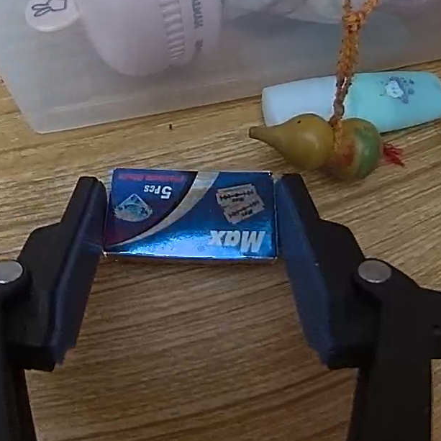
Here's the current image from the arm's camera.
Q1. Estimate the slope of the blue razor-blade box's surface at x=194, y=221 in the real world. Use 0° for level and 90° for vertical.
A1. 6°

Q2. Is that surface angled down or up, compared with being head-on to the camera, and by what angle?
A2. Up by 15°

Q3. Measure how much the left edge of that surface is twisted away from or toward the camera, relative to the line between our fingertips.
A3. Away by 1°

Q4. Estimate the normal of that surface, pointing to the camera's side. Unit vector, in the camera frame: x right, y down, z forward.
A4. [0.05, -0.26, -0.96]

